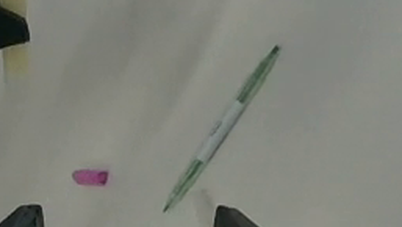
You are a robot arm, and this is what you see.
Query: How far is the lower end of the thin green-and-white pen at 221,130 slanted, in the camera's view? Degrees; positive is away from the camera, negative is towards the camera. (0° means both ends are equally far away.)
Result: 5
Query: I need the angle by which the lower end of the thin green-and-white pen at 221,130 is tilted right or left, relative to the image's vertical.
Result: 35 degrees left.
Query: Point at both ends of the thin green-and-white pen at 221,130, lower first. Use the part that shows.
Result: 165,212 and 279,46
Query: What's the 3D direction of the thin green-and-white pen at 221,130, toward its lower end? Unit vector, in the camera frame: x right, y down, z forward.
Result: [-0.56, 0.83, 0.08]
